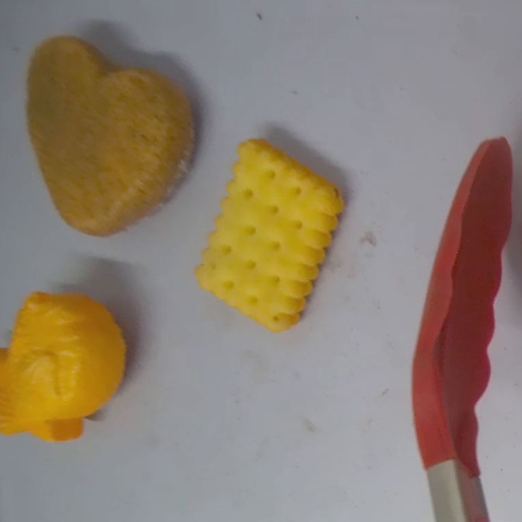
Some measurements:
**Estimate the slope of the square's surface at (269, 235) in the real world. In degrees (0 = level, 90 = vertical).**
6°.

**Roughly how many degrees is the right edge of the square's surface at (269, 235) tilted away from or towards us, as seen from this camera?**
31° towards us.

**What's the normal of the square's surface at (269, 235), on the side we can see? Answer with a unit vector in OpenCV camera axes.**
[-0.53, -0.09, -0.85]

